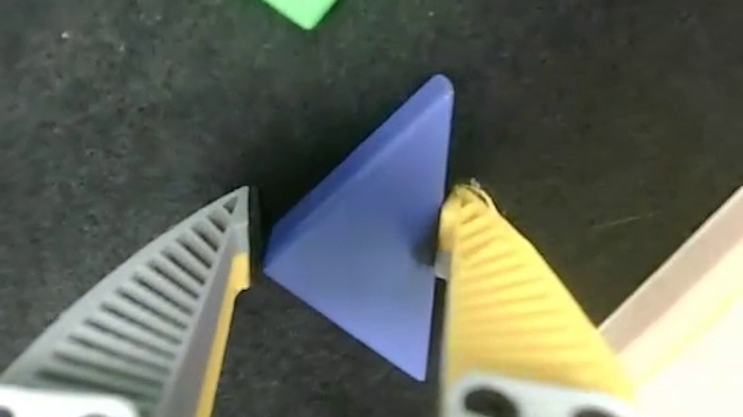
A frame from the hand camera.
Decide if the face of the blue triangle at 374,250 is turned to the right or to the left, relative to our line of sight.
Right.
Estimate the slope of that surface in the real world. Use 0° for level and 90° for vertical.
3 degrees.
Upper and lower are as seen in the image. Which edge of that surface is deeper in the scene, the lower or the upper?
Lower.
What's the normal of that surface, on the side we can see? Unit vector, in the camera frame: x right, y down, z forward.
[0.18, 0.51, -0.84]
